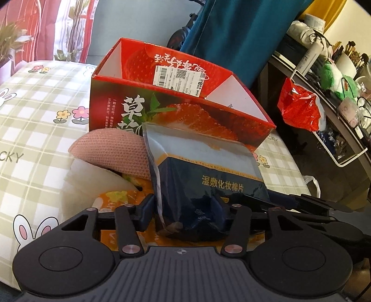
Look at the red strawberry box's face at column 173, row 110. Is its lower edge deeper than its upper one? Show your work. Normal (right, down, forward): [0.15, 0.74, -0.66]
Result: yes
